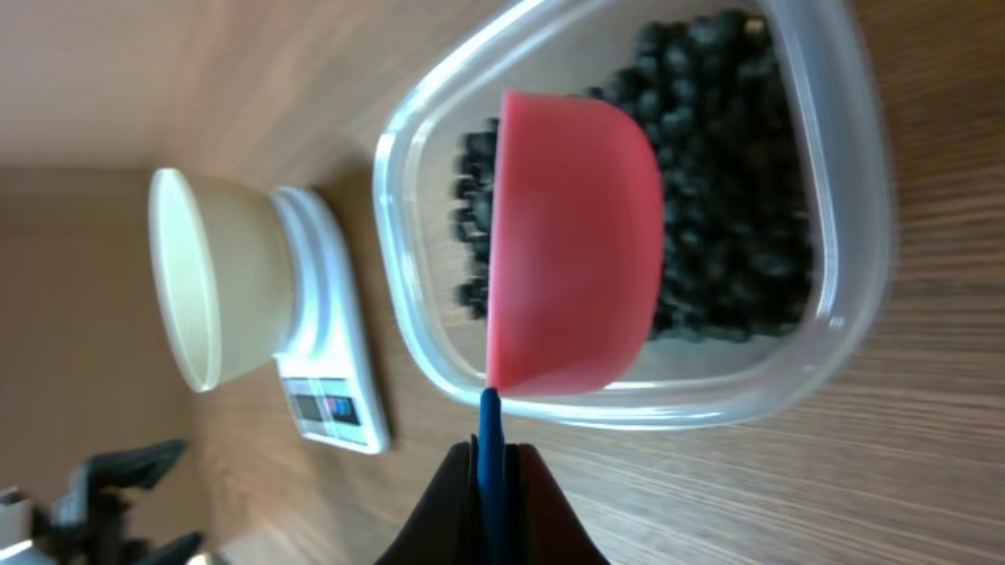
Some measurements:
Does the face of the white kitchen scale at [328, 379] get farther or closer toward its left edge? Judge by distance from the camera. farther
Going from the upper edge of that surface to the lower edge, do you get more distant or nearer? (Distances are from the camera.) more distant
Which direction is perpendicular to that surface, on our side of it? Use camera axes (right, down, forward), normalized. (-0.70, 0.24, -0.68)
